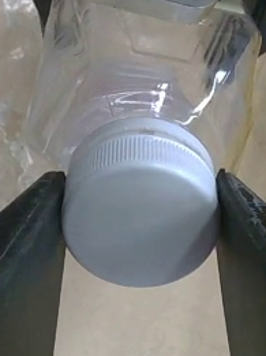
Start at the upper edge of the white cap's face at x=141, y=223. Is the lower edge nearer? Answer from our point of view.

No.

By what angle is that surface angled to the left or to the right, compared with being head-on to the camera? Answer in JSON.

{"direction": "right", "degrees": 3}

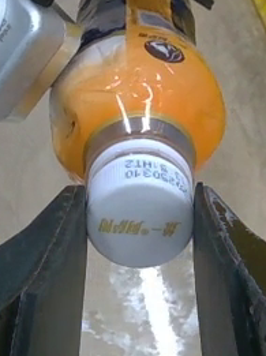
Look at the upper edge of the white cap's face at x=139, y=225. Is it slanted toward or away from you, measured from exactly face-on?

Toward.

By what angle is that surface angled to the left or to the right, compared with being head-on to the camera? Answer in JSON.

{"direction": "right", "degrees": 7}

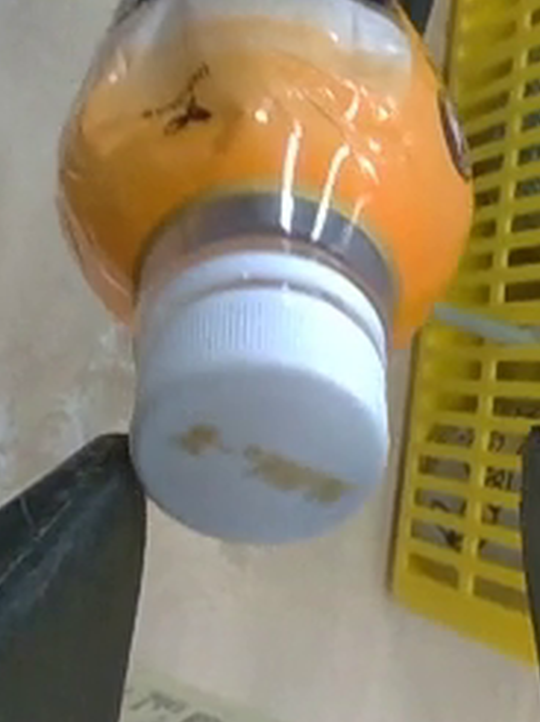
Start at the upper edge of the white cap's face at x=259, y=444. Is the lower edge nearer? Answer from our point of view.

No.

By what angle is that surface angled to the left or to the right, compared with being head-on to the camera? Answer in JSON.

{"direction": "left", "degrees": 3}

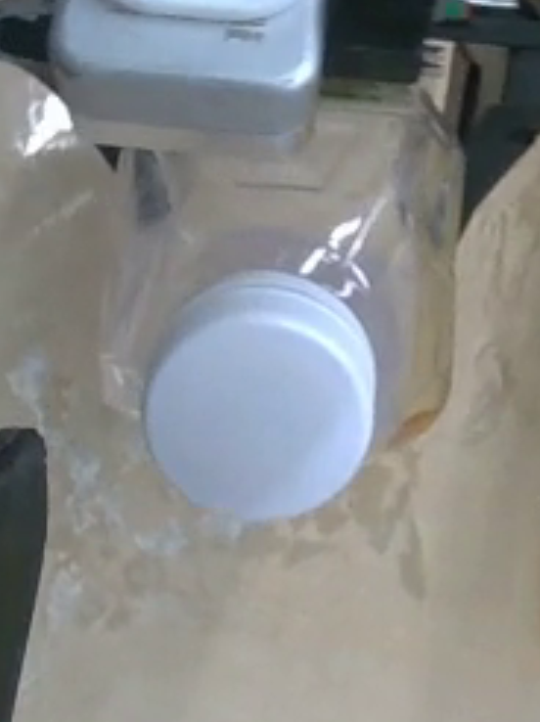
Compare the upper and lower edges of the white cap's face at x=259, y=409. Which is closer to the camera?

Upper.

